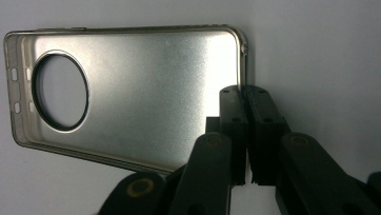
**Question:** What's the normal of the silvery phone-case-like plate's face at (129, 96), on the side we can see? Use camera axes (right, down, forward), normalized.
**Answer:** (-0.48, 0.21, -0.85)

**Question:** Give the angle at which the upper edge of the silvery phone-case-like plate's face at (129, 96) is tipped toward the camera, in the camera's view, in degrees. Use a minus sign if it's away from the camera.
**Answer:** 13

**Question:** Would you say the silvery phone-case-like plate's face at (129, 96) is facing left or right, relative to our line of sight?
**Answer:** left

